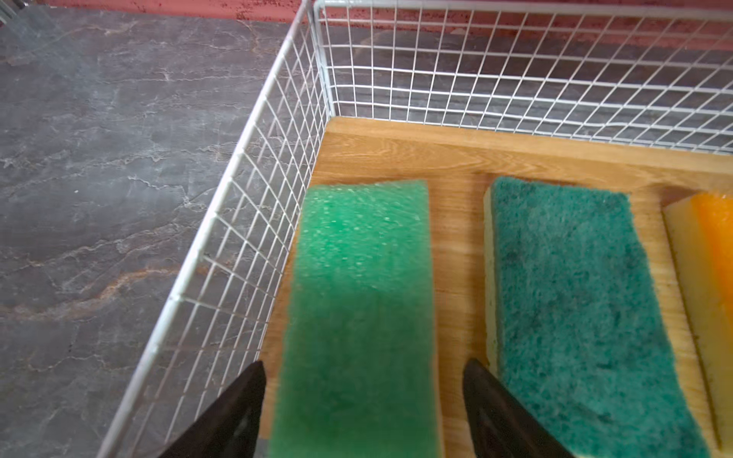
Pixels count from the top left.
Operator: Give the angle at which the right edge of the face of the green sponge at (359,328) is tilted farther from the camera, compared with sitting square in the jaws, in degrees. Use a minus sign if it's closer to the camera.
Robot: -3
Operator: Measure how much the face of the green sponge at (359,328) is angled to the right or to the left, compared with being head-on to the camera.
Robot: Left by 4 degrees
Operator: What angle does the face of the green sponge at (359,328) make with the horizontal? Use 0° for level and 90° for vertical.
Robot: 2 degrees
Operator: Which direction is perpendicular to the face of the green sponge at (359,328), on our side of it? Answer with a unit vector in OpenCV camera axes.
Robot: x=-0.04, y=-0.41, z=-0.91
